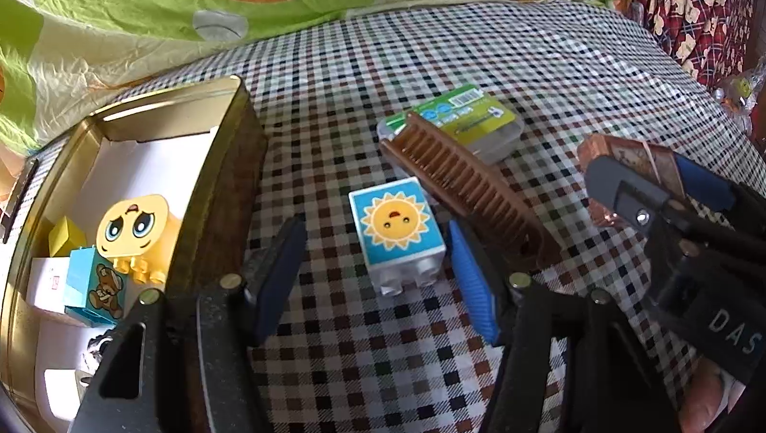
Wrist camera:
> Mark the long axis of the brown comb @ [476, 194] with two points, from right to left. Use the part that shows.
[552, 268] and [396, 122]
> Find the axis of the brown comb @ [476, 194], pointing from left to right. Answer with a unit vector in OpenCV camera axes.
[0.70, 0.70, -0.12]
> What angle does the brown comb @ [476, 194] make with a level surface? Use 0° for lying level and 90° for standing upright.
17 degrees
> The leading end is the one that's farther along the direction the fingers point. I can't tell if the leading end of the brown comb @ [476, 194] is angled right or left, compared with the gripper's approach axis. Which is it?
left
